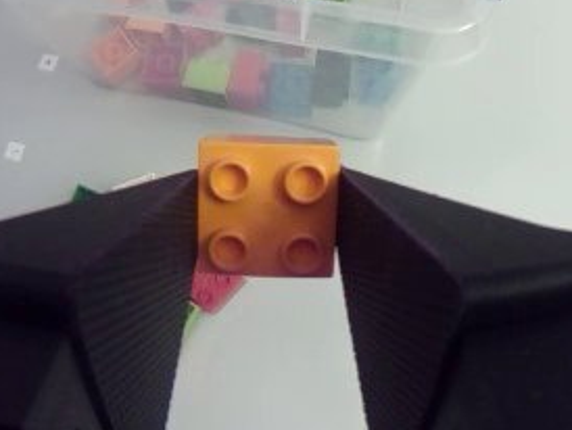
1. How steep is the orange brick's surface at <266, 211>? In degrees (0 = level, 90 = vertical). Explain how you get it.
Normal (right, down, forward): x=0.04, y=0.24, z=-0.97
Up: x=-0.07, y=-0.19, z=-0.98
Result: 26°
